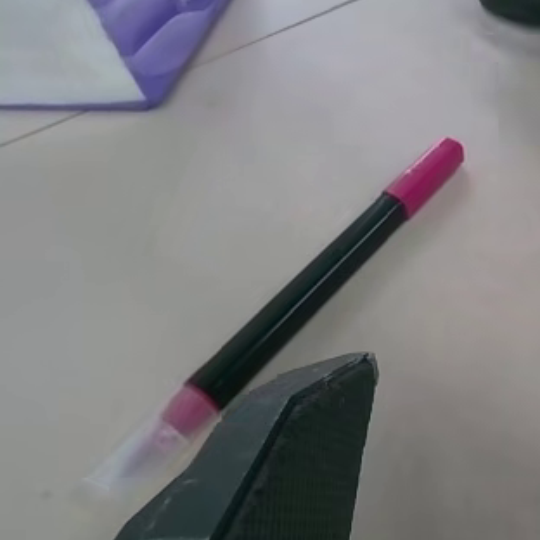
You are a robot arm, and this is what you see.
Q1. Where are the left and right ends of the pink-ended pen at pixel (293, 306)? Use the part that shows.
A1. (107, 493) and (458, 143)

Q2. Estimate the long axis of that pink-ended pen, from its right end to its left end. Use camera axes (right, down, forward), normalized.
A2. [-0.66, 0.67, -0.34]

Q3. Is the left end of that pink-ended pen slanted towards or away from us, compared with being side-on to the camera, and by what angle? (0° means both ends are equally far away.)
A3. 21 degrees towards.

